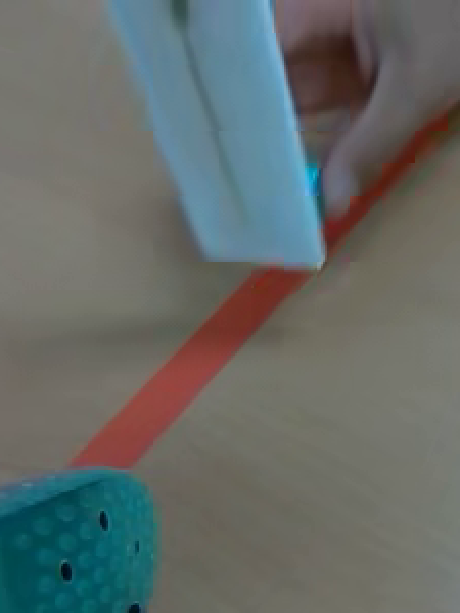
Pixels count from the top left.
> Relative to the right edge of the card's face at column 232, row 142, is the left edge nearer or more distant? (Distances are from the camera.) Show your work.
Normal (right, down, forward): x=-0.33, y=0.69, z=-0.64
Result: More distant
